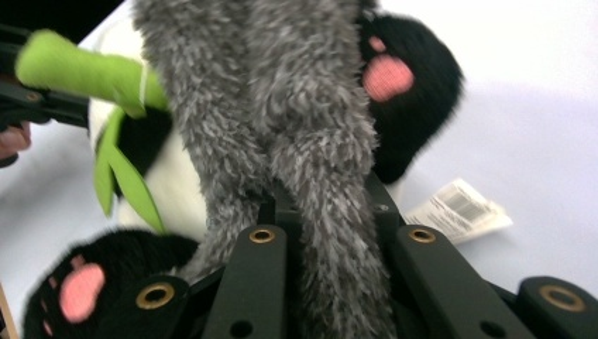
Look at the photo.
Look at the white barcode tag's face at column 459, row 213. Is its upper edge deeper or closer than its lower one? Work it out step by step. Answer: Normal (right, down, forward): [-0.32, -0.45, -0.83]
Result: deeper
